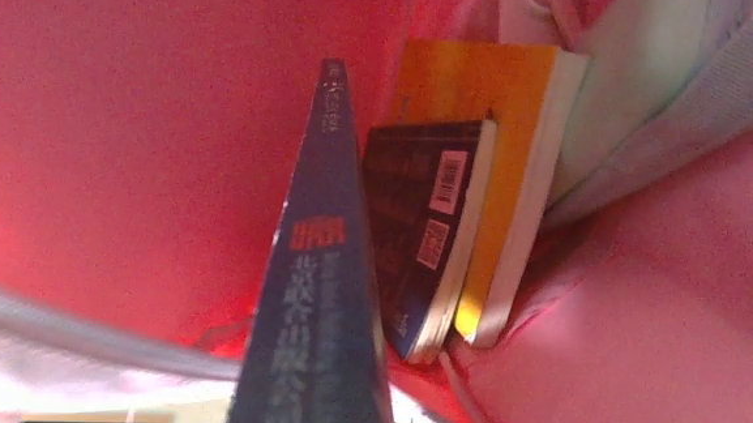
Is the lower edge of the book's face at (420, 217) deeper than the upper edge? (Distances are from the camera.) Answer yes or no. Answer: No.
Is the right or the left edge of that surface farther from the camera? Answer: Left.
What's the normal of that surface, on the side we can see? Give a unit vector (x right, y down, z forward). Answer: [-0.91, -0.19, -0.37]
